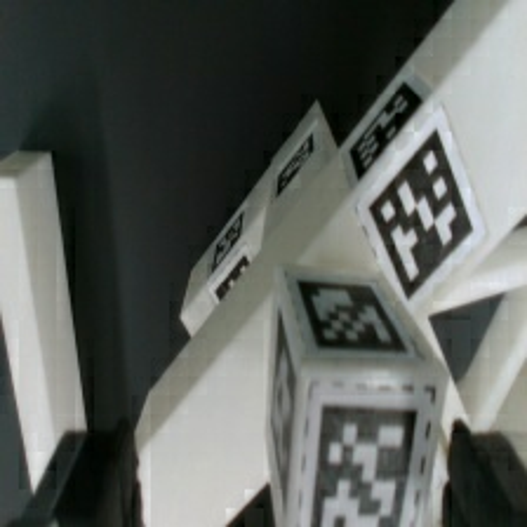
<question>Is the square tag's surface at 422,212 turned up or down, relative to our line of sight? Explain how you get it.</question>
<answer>Normal (right, down, forward): [-0.10, 0.43, -0.90]
Result: Down</answer>
